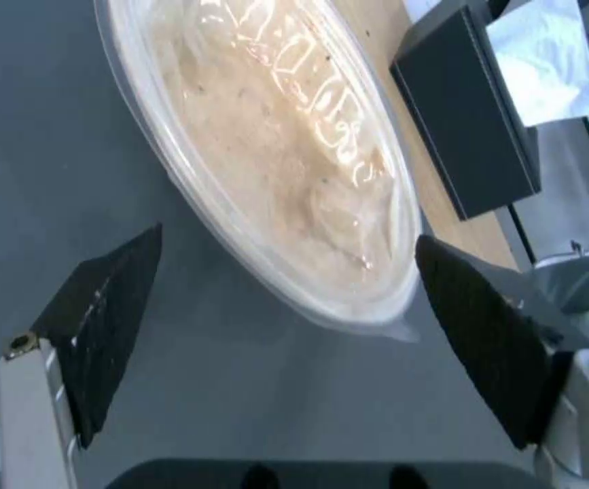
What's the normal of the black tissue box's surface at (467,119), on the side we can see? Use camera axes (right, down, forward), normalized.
(-0.37, 0.62, -0.69)
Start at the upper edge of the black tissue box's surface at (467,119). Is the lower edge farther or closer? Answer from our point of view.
farther
